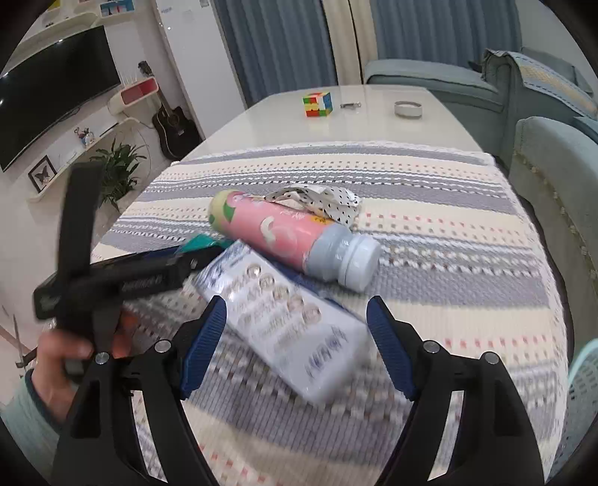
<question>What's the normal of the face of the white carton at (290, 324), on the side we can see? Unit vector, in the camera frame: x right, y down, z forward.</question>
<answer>(-0.22, -0.64, -0.73)</answer>
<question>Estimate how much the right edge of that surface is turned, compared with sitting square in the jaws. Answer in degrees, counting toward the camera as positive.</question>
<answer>13</answer>
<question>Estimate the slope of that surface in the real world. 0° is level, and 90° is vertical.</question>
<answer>3 deg</answer>
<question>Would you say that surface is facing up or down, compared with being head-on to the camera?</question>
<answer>up</answer>
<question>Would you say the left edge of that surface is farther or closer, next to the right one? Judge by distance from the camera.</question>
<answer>farther</answer>
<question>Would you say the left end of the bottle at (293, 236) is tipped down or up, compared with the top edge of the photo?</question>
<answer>up</answer>
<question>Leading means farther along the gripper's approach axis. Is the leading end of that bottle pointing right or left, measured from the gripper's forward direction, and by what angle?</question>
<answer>left by 56 deg</answer>
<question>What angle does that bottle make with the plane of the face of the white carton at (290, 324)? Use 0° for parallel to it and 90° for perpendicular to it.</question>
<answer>5 deg</answer>
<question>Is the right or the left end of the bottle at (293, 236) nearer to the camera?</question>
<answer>the right end</answer>
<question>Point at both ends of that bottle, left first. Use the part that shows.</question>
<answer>(211, 199) and (374, 273)</answer>
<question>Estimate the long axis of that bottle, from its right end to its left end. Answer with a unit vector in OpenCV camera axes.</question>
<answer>(-0.81, -0.37, 0.46)</answer>
